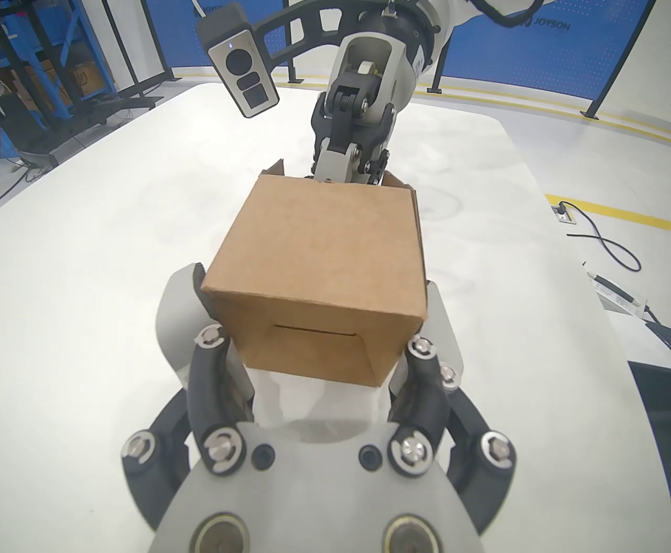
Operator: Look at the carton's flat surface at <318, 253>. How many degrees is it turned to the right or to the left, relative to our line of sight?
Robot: 2 degrees to the right.
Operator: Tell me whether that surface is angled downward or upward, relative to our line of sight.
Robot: Upward.
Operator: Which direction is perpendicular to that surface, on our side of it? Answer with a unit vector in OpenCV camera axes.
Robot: x=0.08, y=-0.61, z=-0.78
